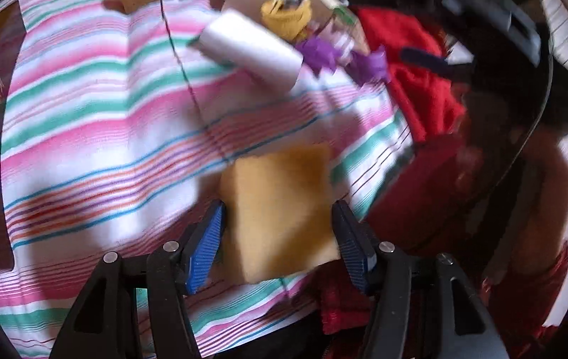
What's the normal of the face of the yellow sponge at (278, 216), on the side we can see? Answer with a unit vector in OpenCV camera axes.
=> x=0.29, y=-0.18, z=-0.94
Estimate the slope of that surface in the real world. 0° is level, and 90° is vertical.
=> 12°
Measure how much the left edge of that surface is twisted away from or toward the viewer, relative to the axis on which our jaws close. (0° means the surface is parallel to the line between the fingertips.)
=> Toward by 15°
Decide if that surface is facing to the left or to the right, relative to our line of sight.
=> Right
